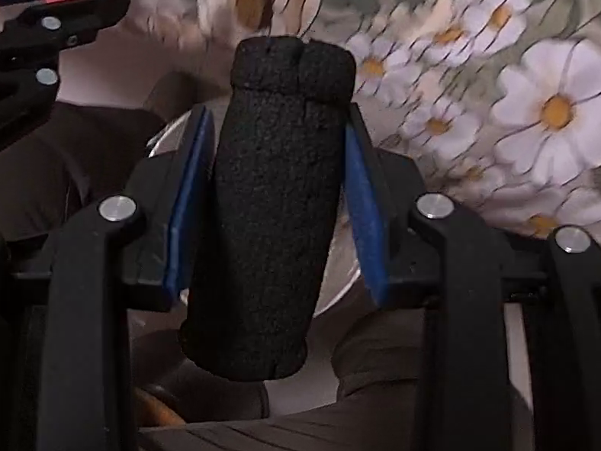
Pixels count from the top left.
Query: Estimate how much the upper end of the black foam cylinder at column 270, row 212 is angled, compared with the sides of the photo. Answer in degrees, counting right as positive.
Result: 10
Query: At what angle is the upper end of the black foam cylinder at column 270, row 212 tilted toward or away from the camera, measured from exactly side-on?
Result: Toward the camera by 5 deg.
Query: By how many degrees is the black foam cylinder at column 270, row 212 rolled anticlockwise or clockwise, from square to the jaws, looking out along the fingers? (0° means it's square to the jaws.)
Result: Clockwise by 12 deg.
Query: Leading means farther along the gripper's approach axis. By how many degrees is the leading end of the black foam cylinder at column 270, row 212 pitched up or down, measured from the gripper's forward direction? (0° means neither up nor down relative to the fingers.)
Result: Up by 54 deg.
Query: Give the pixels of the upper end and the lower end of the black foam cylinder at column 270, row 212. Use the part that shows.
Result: column 299, row 37 and column 238, row 382
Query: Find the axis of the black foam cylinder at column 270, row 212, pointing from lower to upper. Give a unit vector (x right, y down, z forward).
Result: (0.16, -0.98, -0.09)
